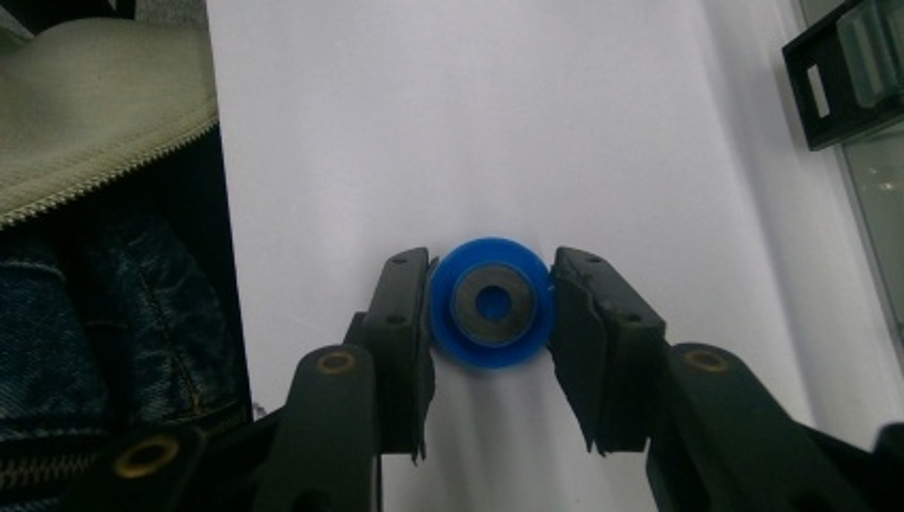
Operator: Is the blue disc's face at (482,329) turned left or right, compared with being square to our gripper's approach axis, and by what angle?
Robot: 1 degree left
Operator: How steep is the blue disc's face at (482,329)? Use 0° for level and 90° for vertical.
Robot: 11 degrees
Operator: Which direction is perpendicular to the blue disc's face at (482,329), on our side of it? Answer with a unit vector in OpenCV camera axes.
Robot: [-0.01, 0.05, -1.00]
